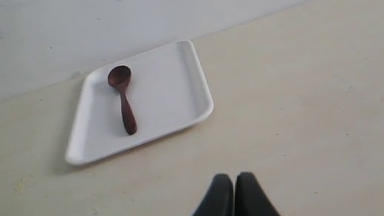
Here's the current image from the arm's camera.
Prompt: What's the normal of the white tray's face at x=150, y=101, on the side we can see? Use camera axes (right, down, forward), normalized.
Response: [-0.31, -0.78, -0.55]

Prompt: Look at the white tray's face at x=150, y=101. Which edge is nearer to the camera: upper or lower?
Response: Lower

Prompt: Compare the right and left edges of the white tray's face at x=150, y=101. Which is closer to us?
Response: Right

